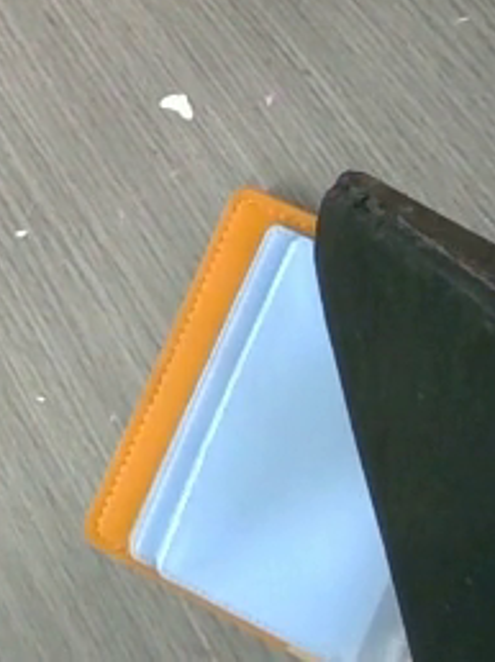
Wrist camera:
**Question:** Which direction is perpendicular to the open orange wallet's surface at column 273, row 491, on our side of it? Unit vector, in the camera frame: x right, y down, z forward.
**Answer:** x=-0.03, y=0.07, z=-1.00

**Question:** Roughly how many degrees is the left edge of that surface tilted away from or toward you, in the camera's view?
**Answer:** Away from me by 1°

